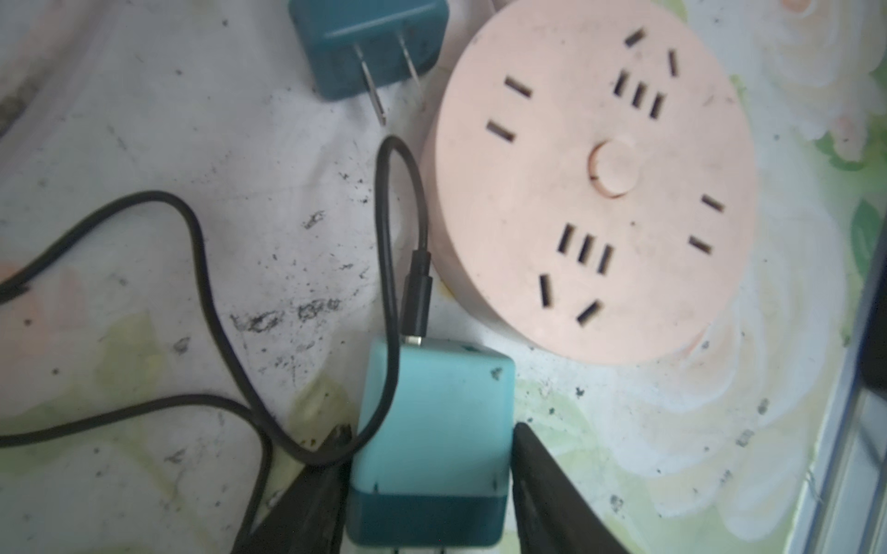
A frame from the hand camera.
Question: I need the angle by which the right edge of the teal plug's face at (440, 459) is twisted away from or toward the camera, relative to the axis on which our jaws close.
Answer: 6 degrees away from the camera

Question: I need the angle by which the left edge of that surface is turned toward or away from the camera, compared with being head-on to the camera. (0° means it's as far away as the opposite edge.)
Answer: 9 degrees toward the camera

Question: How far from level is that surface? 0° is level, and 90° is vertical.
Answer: 6 degrees

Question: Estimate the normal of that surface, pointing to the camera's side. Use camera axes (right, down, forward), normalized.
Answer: x=0.15, y=-0.10, z=-0.98

